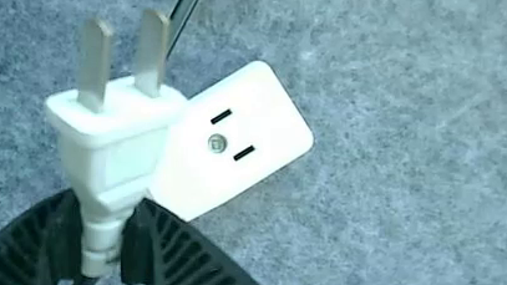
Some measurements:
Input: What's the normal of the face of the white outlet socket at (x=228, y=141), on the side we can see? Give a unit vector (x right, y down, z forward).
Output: [0.25, -0.10, -0.96]
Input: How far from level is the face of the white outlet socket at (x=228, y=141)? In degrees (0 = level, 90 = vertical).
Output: 2 degrees
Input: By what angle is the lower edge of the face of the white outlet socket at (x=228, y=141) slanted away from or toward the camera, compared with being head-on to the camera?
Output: toward by 6 degrees
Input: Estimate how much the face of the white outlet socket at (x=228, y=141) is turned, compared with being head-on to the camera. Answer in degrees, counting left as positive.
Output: -12
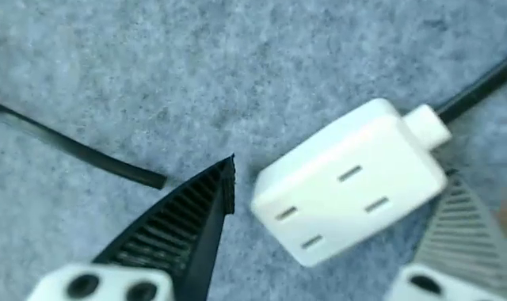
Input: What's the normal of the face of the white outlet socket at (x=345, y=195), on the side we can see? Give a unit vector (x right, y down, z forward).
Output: [-0.23, 0.49, -0.84]
